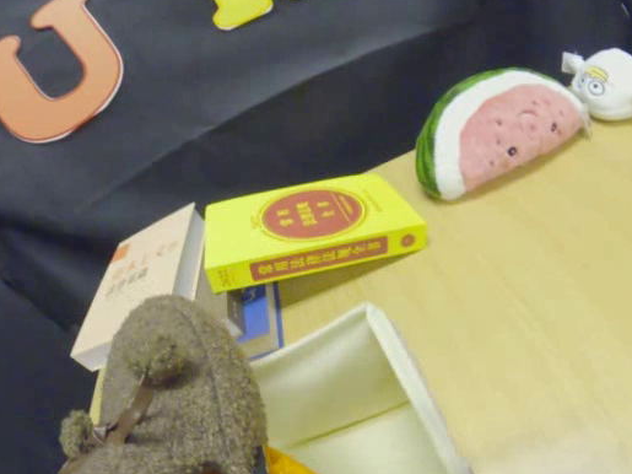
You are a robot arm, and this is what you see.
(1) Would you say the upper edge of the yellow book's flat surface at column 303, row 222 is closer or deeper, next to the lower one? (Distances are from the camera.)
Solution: Deeper
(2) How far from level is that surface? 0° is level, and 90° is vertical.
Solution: 20 degrees
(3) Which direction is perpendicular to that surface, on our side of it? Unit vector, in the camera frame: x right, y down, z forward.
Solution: [-0.10, -0.80, -0.60]
